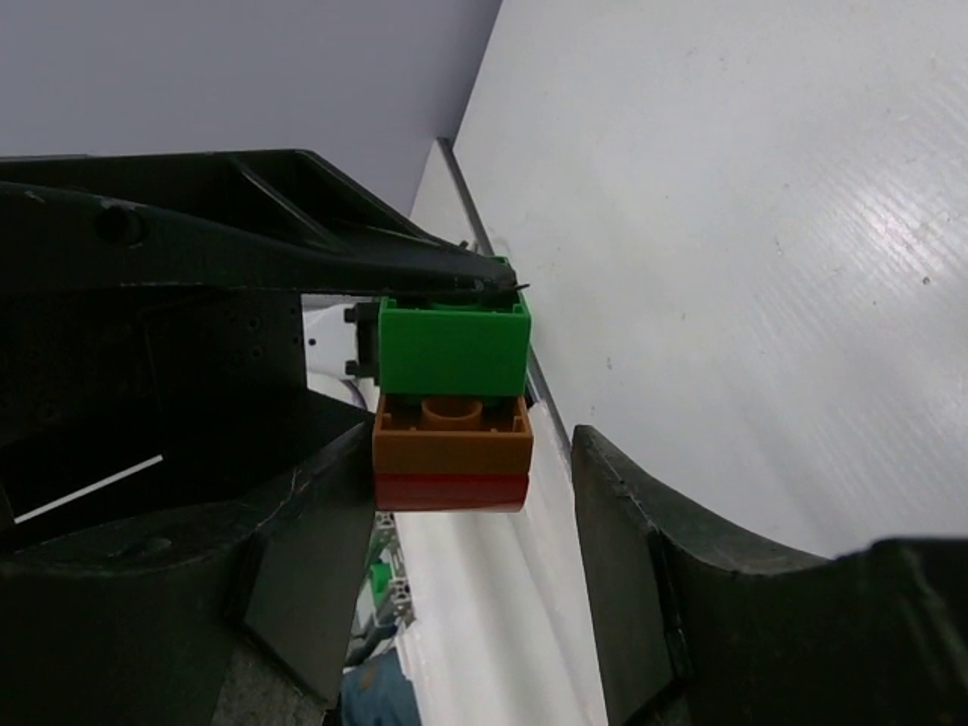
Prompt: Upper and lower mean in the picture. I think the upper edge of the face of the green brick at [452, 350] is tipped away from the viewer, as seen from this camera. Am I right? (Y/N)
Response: N

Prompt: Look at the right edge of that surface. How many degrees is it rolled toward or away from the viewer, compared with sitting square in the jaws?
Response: Away by 1°.

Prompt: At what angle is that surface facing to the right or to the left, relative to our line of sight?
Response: Left by 3°.

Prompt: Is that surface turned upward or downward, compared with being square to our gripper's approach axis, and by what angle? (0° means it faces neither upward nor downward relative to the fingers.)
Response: Up by 28°.

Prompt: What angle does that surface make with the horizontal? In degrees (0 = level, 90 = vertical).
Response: 66°.

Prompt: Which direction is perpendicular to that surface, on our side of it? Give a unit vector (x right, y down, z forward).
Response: (0.00, 0.37, -0.93)

